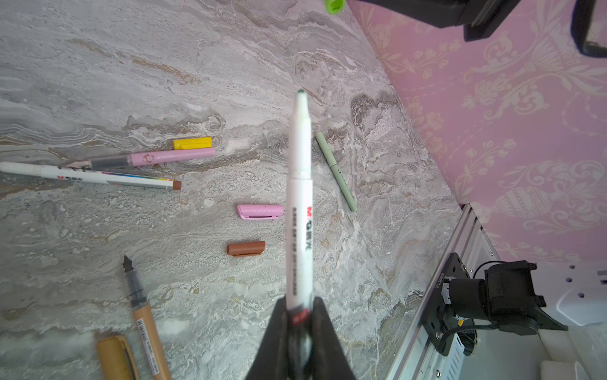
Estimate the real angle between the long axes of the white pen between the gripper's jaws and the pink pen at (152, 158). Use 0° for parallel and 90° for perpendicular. 79°
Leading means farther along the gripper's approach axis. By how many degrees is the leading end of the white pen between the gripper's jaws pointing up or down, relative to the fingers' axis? 64° up
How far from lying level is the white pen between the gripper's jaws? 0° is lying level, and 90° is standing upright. 19°
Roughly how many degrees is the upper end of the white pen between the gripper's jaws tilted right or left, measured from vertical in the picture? 0°
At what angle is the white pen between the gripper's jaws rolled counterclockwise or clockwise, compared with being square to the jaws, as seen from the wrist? 0°
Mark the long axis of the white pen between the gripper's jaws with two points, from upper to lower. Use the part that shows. (299, 89) and (299, 378)
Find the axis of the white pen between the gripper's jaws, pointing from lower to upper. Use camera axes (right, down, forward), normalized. x=0.00, y=-1.00, z=-0.02
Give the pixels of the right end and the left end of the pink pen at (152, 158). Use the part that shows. (215, 151) and (67, 167)
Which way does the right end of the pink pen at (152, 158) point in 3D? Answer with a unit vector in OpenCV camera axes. x=0.77, y=-0.20, z=0.60
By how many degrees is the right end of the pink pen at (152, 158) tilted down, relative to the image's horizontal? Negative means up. -6
